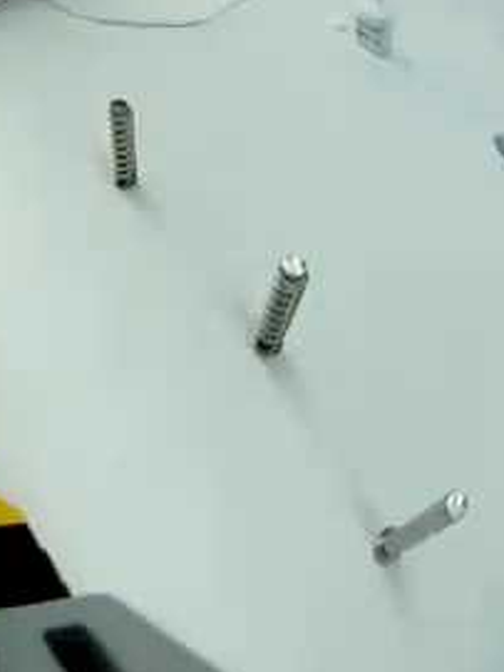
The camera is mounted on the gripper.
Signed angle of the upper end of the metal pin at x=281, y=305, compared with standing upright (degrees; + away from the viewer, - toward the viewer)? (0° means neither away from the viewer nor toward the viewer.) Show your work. Ends: upper x=298, y=257; lower x=262, y=352
Axis, lower to upper (right, down, forward): x=0.22, y=-0.55, z=-0.81
Up: x=0.20, y=-0.53, z=-0.82
Result: 1
